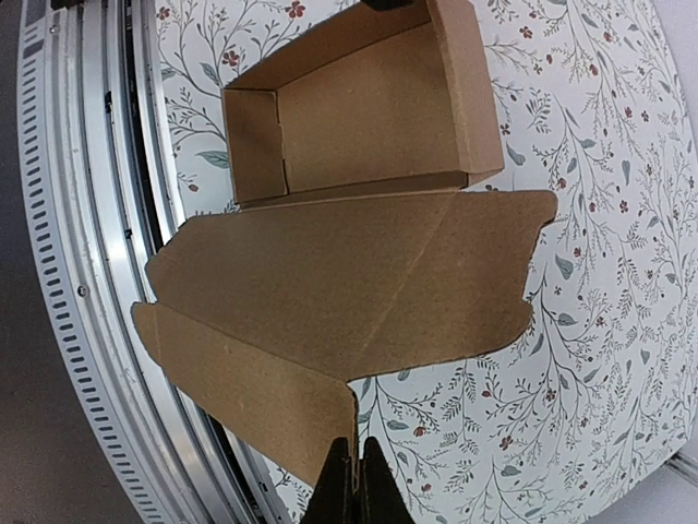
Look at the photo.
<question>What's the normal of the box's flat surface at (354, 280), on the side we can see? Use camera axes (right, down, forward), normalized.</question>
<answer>(-0.46, -0.66, -0.60)</answer>
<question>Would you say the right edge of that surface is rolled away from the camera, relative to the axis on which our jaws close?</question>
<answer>No.</answer>
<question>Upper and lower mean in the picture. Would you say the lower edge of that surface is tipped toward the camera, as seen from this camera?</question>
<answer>Yes.</answer>
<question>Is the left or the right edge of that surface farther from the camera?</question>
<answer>Left.</answer>
